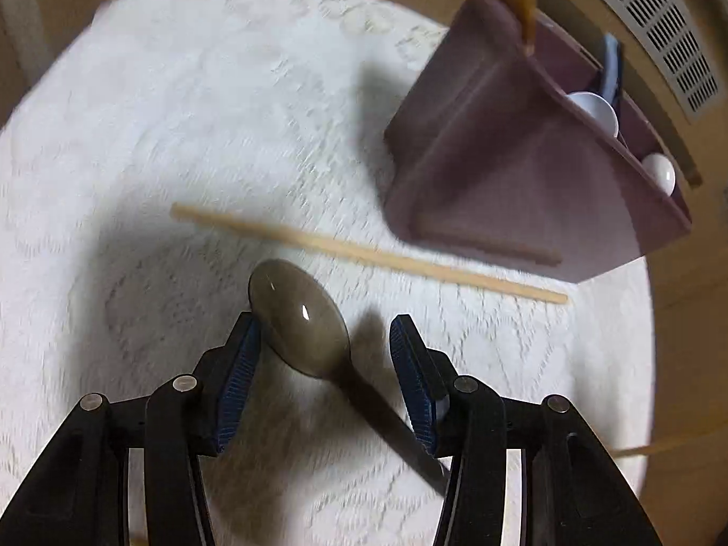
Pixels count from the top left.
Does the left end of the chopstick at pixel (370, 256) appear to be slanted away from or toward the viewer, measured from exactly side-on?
toward
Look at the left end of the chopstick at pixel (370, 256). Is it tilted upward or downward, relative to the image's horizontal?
up
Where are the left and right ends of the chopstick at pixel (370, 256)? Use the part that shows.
(171, 208) and (567, 300)
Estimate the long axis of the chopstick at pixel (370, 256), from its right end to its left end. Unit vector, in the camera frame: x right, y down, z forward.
[-0.92, -0.20, -0.33]
